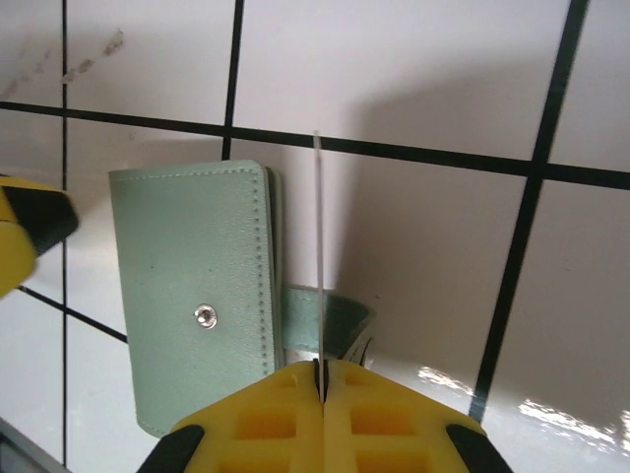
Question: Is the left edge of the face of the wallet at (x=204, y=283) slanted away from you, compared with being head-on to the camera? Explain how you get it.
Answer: Normal (right, down, forward): [-0.43, 0.15, -0.89]
Result: Yes

